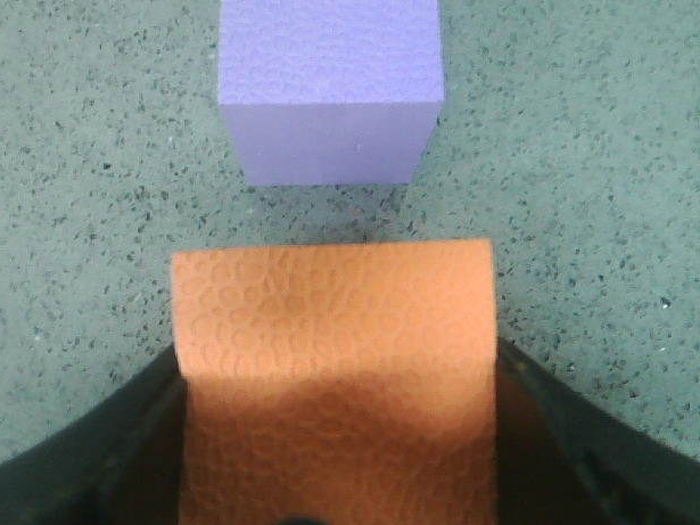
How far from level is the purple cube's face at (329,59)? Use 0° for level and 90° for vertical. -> 1 deg
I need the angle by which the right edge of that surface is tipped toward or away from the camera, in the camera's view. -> 0 deg
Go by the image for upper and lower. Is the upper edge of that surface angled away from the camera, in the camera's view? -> yes
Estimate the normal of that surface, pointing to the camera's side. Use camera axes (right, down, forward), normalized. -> x=0.03, y=-0.22, z=-0.97
